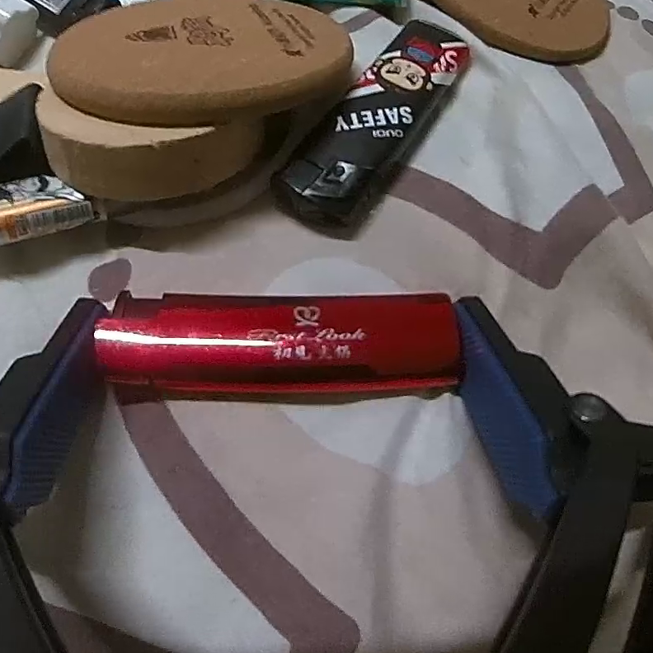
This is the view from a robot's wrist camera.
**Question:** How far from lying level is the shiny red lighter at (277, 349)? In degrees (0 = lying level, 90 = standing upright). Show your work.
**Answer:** Ends: right (462, 337); left (93, 345)
Axis, left to right (right, down, forward): (1.00, -0.04, 0.07)
Up: (0.00, -0.40, -0.92)
Result: 3°

